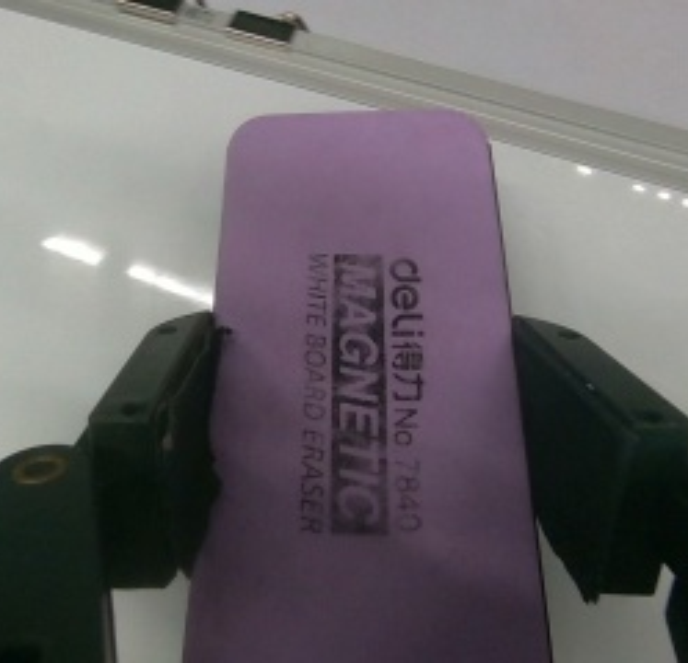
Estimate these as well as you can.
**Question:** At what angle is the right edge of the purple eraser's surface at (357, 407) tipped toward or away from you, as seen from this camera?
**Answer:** 1 degree away

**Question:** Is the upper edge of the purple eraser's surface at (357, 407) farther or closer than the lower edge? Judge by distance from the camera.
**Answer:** farther

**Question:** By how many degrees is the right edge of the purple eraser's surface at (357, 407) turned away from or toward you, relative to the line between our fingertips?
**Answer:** 4 degrees toward

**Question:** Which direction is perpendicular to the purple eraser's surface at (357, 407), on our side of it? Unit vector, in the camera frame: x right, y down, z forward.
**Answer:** x=0.00, y=-0.35, z=-0.94

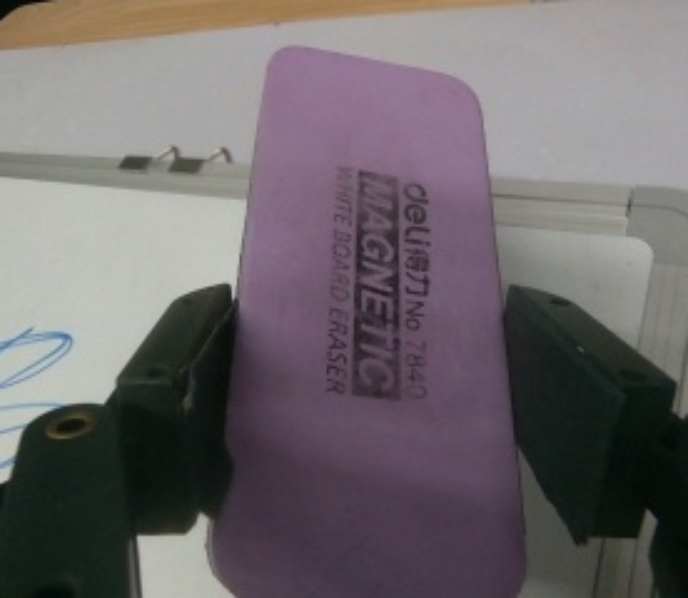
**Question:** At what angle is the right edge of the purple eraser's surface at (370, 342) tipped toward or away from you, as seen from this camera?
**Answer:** 12 degrees away

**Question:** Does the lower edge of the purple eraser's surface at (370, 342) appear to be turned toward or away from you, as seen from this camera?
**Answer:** toward

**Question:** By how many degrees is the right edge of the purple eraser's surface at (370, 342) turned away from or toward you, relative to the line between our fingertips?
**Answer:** 5 degrees away

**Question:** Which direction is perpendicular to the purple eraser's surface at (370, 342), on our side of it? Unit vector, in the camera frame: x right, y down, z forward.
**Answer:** x=0.15, y=-0.37, z=-0.92

